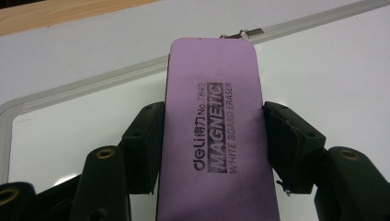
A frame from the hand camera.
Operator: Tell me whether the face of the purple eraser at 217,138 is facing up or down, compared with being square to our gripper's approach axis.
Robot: up
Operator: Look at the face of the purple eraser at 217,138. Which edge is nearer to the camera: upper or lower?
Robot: lower
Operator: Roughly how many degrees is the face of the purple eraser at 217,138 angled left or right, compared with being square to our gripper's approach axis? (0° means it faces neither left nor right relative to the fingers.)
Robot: 3 degrees right
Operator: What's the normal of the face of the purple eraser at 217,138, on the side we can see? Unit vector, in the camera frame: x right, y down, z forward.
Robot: x=0.03, y=-0.41, z=-0.91
